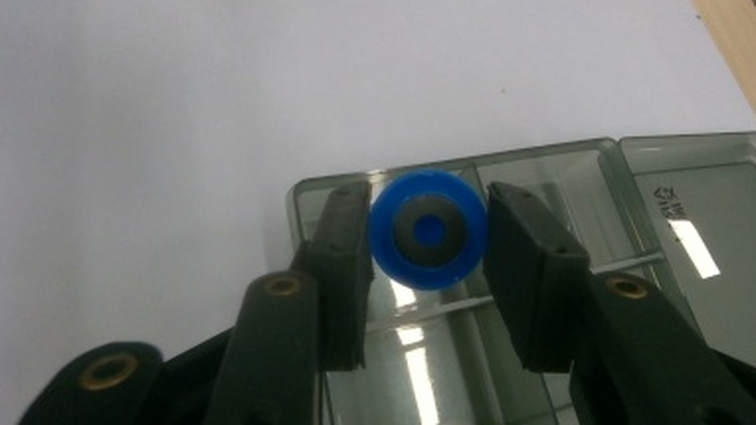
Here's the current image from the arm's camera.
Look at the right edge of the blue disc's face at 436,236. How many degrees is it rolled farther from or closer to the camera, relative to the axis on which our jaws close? closer to the camera by 8 degrees
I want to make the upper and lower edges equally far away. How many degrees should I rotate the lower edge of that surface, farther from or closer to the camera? turn it closer to the camera by 13 degrees
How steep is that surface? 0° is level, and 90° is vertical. 34 degrees
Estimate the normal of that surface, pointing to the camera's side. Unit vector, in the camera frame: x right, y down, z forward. (-0.15, 0.18, -0.97)
